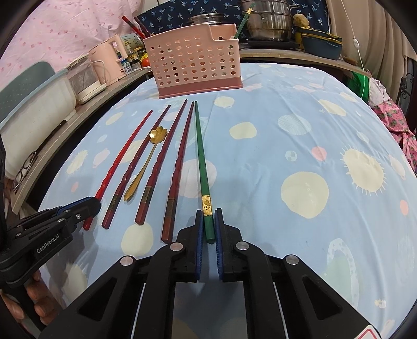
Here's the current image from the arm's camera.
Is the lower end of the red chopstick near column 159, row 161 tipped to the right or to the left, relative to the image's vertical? To the left
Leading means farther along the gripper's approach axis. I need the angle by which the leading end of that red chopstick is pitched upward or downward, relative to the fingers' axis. Upward by 36°
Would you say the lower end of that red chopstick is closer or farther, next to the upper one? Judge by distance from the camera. Closer
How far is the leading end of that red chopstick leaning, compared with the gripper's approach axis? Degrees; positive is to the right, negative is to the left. 6
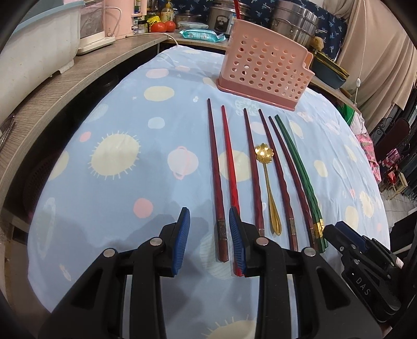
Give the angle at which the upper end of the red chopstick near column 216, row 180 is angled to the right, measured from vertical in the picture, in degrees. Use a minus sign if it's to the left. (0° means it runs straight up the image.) -6
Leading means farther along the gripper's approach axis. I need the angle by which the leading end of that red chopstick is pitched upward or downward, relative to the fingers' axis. Upward by 42°
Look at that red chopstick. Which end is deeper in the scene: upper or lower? The upper end
